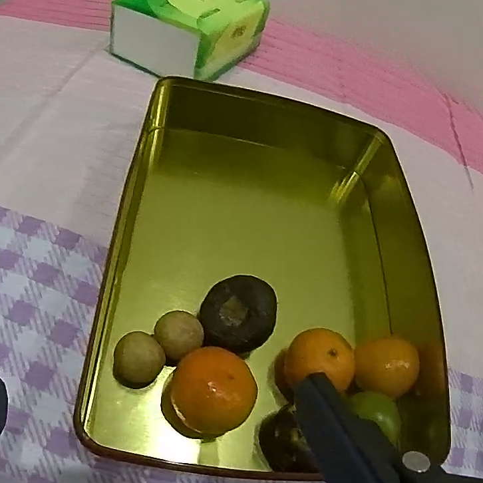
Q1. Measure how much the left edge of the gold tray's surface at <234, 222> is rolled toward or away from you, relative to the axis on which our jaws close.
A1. 5° toward me

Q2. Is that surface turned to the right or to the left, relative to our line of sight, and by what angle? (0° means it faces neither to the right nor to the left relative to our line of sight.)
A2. 19° to the right

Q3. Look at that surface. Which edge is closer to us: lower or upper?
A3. the lower edge

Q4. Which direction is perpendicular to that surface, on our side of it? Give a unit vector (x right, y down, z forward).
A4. [0.28, -0.55, -0.79]

